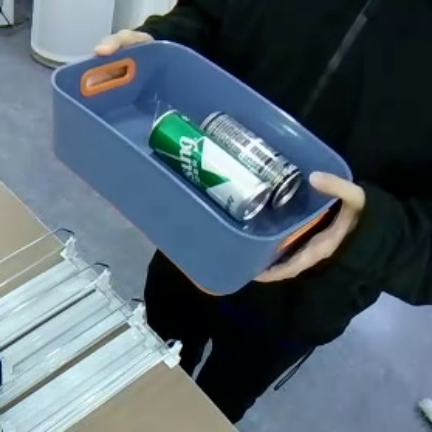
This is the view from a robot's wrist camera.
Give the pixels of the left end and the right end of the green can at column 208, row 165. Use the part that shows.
column 154, row 123 and column 262, row 210
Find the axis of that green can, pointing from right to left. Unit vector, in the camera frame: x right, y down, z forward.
[-0.72, -0.63, 0.29]
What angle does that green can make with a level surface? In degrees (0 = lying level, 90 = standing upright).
1 degree.
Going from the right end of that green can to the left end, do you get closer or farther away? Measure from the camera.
Farther away.
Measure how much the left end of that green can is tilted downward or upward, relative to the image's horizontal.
Up by 39 degrees.
